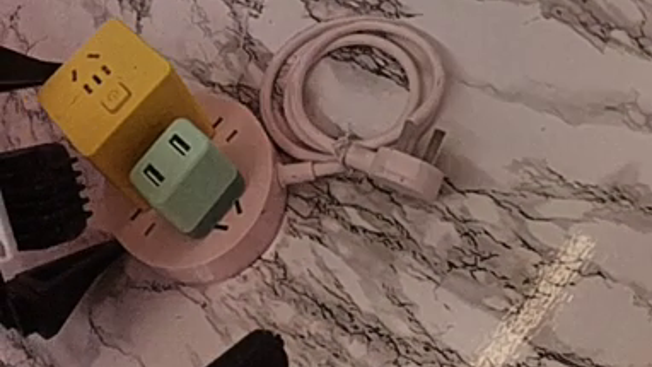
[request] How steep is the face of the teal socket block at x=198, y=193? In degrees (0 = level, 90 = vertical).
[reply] 85°
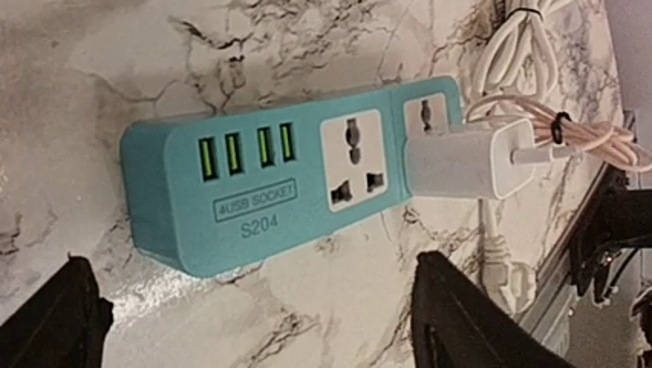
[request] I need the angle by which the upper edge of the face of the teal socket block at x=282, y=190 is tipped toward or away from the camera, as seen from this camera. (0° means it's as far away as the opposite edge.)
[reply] 6° toward
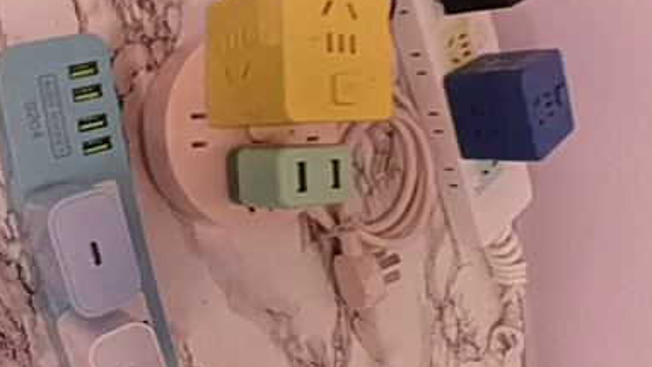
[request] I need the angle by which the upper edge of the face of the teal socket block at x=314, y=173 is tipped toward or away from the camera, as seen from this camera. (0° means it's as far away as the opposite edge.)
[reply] 4° toward
